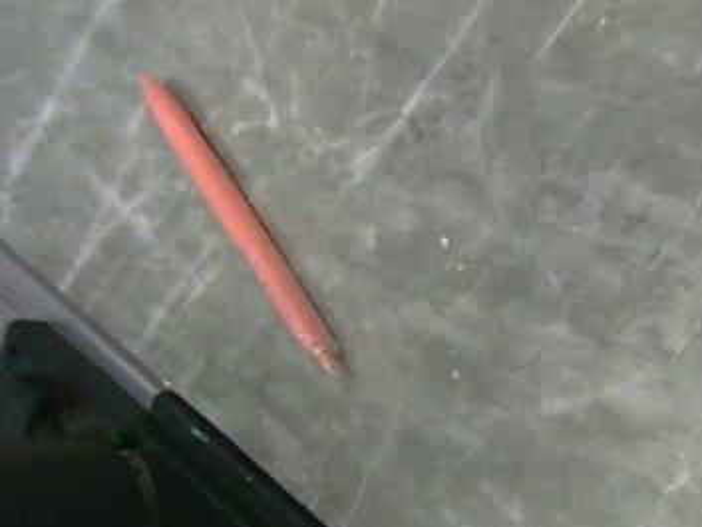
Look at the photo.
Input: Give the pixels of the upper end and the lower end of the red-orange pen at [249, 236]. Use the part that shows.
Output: [144, 75] and [337, 373]
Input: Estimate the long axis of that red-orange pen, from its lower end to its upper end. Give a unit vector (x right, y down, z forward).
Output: [-0.39, -0.70, 0.60]
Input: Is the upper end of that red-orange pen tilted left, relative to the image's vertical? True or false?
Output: true
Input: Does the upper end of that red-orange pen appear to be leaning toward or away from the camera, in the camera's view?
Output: away
